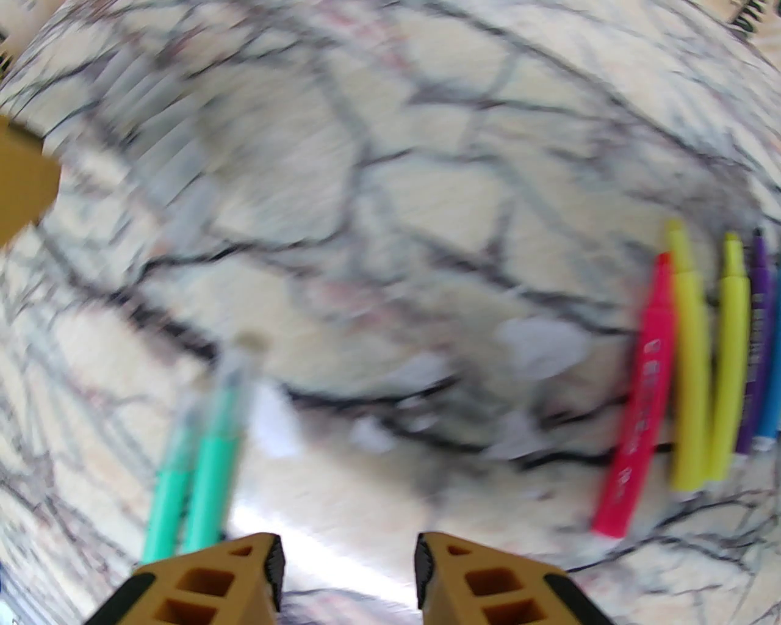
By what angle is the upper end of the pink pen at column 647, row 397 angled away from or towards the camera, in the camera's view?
4 deg away from the camera
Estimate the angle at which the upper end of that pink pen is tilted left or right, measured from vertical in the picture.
12 deg right
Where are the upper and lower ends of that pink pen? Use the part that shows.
column 663, row 252 and column 605, row 537
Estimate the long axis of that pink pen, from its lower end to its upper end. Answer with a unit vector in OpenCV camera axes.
x=0.24, y=-0.96, z=0.13
